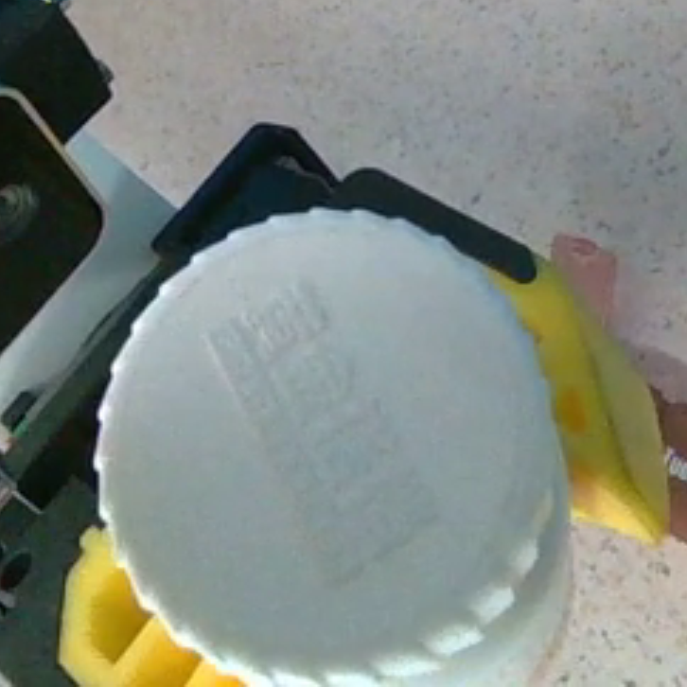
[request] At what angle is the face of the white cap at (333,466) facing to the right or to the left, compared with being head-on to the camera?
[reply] to the left by 4°
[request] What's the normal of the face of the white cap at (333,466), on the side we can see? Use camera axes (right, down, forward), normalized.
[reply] (-0.06, -0.21, -0.98)
